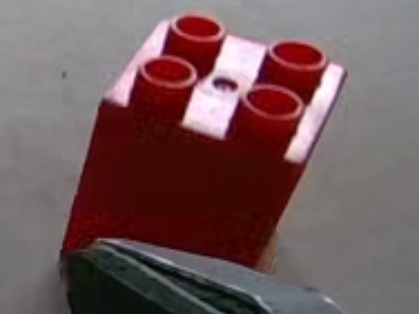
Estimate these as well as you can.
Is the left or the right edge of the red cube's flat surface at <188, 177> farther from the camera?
the left edge

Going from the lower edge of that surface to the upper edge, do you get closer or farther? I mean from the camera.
closer

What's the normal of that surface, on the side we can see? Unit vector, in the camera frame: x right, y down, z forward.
x=-0.26, y=0.53, z=-0.81

